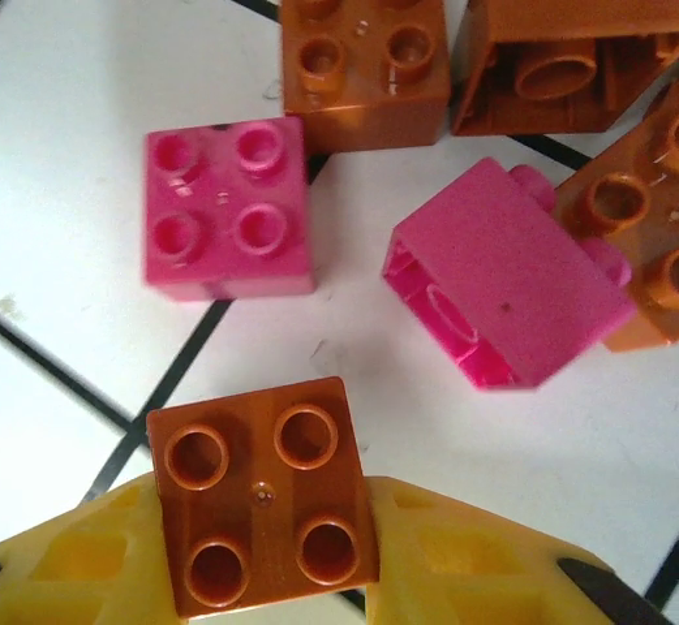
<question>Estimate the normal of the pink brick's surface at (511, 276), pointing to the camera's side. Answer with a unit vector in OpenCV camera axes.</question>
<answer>[-0.02, -0.16, -0.99]</answer>
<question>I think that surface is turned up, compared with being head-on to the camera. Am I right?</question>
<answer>yes</answer>
